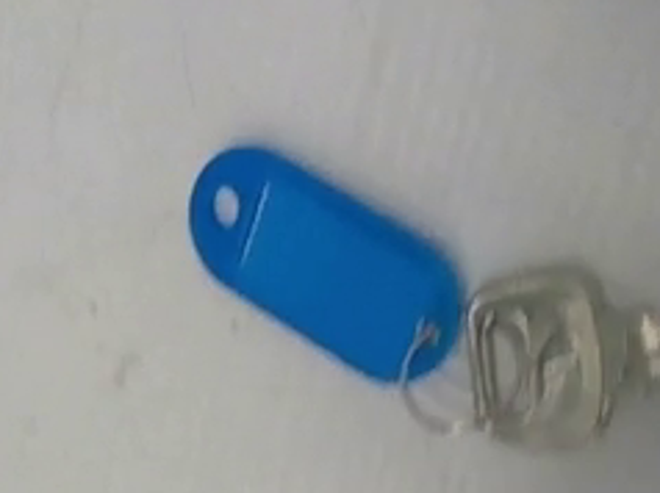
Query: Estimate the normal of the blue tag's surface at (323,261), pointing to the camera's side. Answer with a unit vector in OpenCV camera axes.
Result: [-0.52, 0.08, -0.85]
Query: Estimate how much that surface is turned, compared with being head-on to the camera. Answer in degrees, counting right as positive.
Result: -31
